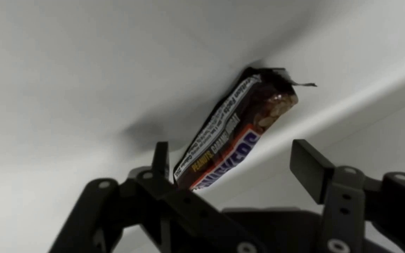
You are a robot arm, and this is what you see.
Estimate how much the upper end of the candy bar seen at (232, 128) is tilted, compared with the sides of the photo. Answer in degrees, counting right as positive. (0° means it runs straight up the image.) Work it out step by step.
Ends: upper (287, 64); lower (182, 189)
Result: 40
